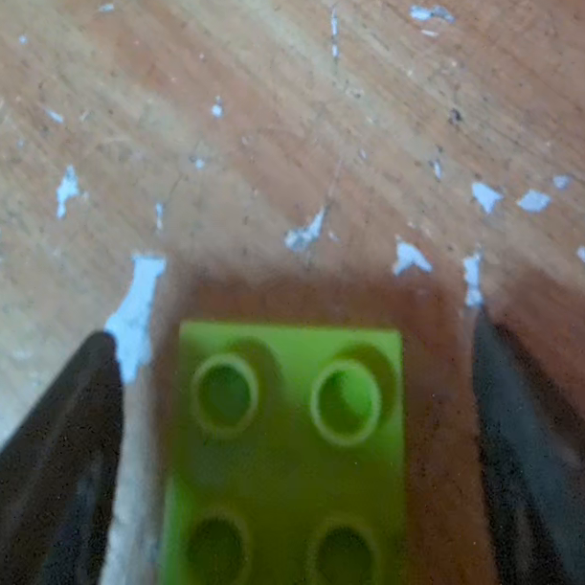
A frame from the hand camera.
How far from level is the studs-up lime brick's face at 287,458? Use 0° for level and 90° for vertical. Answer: 1°
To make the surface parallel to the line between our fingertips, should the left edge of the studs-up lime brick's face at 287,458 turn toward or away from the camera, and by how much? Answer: turn it toward the camera by 3°
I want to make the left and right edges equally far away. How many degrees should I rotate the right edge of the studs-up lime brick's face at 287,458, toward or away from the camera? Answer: turn it away from the camera by 4°
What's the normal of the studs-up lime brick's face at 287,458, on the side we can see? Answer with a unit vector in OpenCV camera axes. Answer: (-0.06, 0.00, -1.00)
